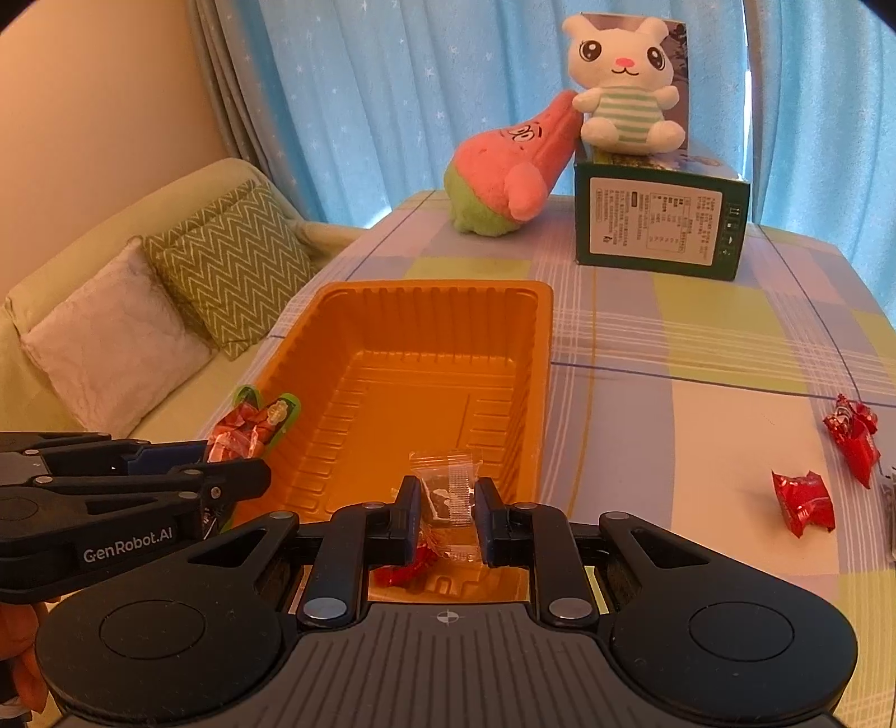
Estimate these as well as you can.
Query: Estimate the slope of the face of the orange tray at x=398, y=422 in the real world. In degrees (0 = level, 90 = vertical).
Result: 1 degree
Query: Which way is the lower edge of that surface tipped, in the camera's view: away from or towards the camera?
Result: Towards the camera
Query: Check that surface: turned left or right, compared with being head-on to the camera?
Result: Left
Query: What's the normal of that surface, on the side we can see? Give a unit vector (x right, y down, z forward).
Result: x=-0.14, y=-0.73, z=-0.67
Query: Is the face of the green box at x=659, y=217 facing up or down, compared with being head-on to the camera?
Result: Down
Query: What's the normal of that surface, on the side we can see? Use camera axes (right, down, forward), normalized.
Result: x=-0.29, y=0.63, z=-0.72
